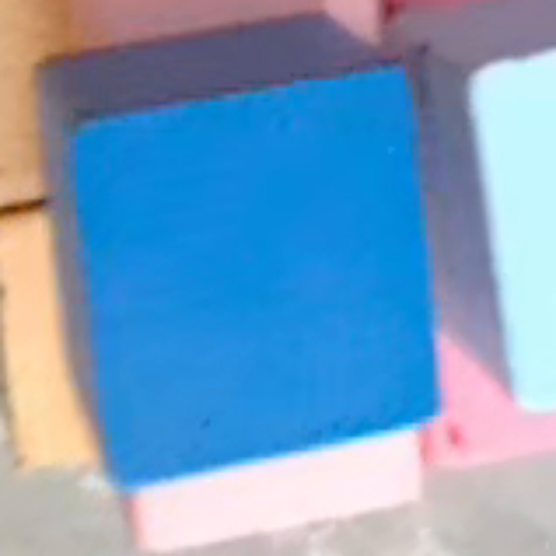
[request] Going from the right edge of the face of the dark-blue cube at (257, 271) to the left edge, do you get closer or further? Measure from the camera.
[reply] Closer
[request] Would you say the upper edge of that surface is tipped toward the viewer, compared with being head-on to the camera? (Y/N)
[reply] Y
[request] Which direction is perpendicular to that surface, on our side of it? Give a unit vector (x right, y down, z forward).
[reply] x=0.19, y=0.24, z=-0.95
